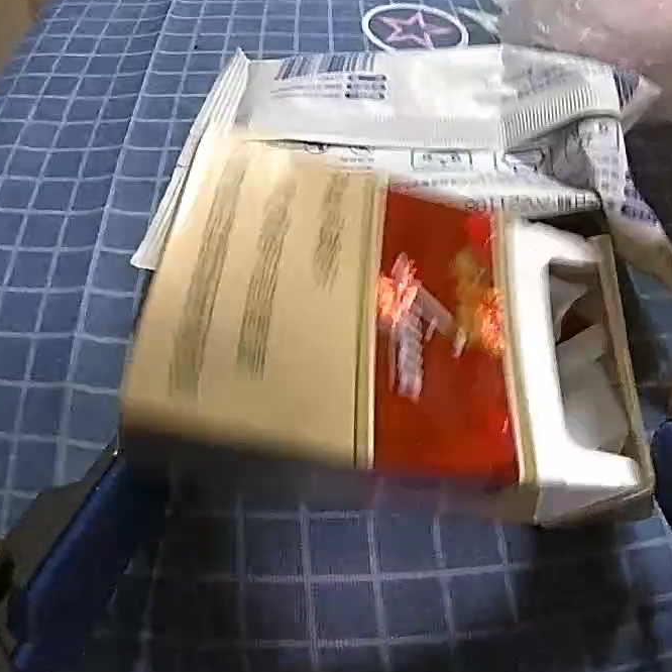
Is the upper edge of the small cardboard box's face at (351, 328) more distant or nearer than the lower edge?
more distant
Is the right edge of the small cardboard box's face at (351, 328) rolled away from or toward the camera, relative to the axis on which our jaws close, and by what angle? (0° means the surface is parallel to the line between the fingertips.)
17° away from the camera
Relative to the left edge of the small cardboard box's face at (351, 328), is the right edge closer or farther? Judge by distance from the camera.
farther
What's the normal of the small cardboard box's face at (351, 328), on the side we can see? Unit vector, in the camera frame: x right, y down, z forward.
[0.20, -0.43, -0.88]
